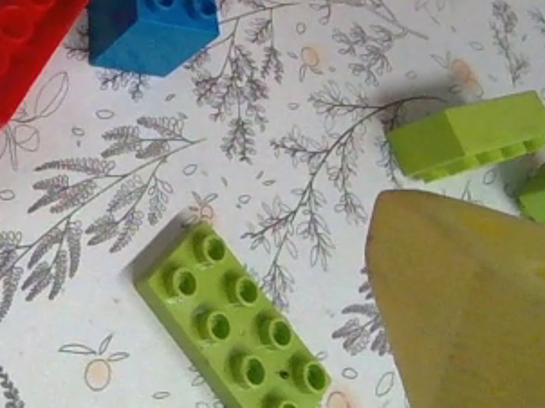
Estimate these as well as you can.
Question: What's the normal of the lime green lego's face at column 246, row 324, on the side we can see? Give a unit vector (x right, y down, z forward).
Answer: [0.59, -0.23, -0.77]

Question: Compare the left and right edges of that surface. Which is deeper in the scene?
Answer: Right.

